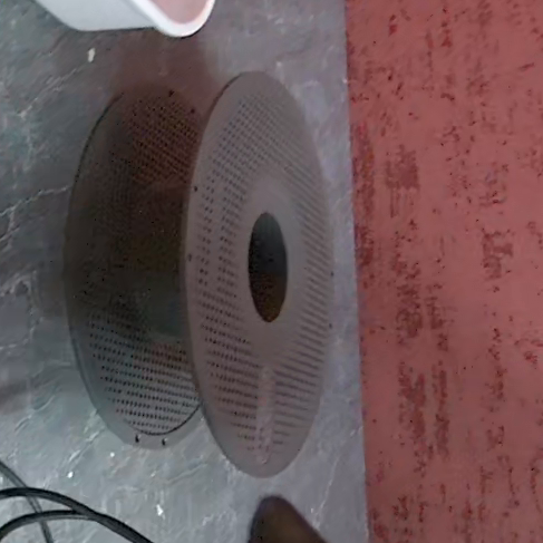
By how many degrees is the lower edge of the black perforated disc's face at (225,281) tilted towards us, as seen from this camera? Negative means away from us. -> -5
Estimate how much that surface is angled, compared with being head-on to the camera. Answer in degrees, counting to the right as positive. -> 66
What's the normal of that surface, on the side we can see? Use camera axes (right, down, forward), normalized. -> [0.93, 0.02, -0.36]
